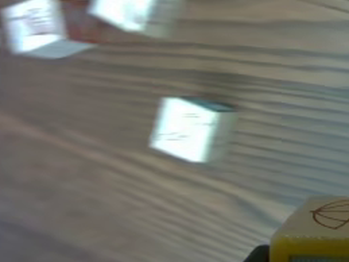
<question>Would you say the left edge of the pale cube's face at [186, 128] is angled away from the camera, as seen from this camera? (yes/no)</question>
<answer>yes</answer>
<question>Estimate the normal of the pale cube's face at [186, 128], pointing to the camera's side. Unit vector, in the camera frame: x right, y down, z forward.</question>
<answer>x=-0.52, y=0.03, z=-0.86</answer>
